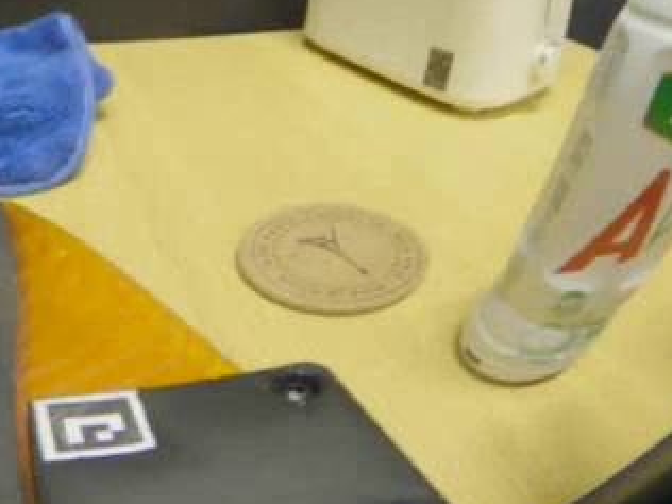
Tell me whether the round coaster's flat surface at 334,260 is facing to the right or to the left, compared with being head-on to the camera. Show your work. Normal (right, down, forward): x=0.21, y=-0.77, z=-0.60
Result: Right
